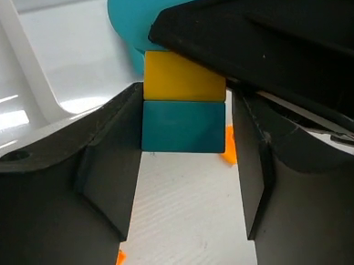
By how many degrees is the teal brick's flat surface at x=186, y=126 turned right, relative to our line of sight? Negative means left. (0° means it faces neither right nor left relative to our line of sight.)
-2
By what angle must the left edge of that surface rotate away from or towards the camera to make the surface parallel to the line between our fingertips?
Turn it away from the camera by 1 degree
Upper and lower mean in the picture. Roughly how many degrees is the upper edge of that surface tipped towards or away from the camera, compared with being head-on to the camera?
Towards by 10 degrees
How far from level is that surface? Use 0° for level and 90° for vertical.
42 degrees
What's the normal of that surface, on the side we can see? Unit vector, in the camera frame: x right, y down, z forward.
x=-0.06, y=0.19, z=-0.98
